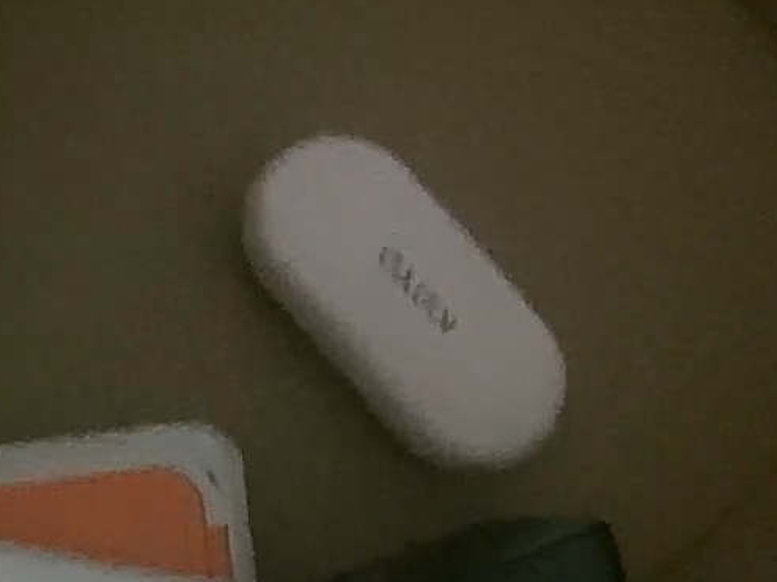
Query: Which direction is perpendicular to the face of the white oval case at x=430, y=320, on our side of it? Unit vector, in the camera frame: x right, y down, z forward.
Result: (0.10, -0.18, -0.98)
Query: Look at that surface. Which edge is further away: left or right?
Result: right
